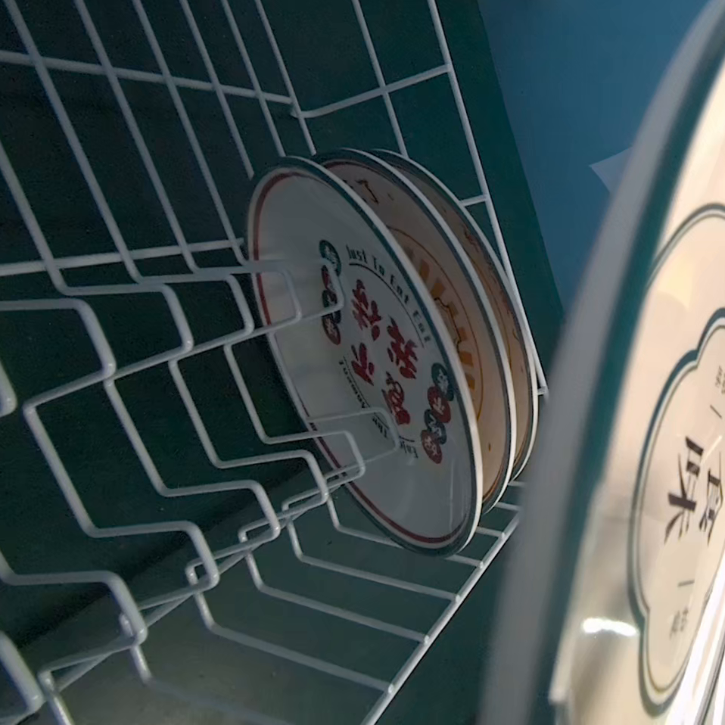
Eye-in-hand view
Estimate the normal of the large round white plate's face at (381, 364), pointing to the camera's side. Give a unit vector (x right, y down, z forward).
[-0.85, 0.37, -0.38]
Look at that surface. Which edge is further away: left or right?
left
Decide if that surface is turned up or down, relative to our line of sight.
down
